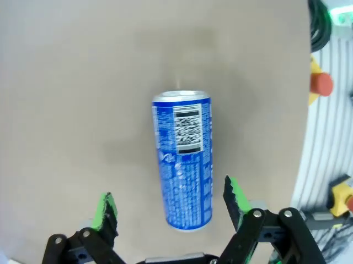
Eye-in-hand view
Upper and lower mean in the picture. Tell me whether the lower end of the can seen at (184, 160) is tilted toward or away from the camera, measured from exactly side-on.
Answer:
Away.
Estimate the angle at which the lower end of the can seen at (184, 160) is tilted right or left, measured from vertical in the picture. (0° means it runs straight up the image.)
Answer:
Right by 4°.
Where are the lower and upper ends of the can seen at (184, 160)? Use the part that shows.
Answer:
(188, 230) and (179, 90)
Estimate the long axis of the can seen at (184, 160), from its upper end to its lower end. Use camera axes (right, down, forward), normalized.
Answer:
x=0.07, y=0.97, z=0.24
